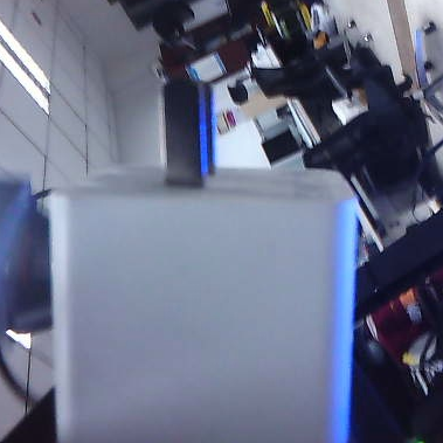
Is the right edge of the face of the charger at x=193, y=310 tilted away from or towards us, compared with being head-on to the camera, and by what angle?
Towards by 10°
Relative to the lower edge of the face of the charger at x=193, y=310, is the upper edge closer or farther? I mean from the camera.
Closer
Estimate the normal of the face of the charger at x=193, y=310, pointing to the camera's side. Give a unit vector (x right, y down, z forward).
[-0.12, 0.20, -0.97]
